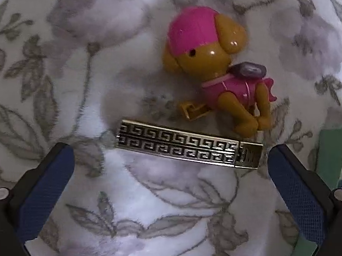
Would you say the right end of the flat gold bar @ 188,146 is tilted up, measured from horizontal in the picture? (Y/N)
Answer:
N
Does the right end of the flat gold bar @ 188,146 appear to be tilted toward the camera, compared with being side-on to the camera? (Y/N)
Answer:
N
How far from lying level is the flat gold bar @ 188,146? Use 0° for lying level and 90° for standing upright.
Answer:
0 deg
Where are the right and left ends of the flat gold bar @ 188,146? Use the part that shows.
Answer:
261,157 and 115,131
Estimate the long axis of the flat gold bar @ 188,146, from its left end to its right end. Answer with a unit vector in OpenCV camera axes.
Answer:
(0.97, 0.20, 0.12)
